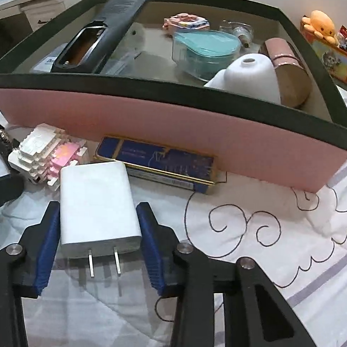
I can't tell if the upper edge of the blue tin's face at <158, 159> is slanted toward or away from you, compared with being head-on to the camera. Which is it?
away
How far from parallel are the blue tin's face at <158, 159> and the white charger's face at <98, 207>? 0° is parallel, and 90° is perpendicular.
14 degrees
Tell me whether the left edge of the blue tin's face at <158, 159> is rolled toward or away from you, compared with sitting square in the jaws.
away
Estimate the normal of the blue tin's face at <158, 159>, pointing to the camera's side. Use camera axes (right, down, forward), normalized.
(0.04, -0.47, -0.88)
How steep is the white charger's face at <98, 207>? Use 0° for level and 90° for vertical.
11 degrees
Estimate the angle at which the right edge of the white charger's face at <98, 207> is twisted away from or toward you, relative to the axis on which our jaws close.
4 degrees toward
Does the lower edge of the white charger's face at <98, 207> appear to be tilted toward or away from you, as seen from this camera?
toward
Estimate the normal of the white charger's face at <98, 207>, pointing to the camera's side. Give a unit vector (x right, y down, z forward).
(0.20, -0.63, -0.75)
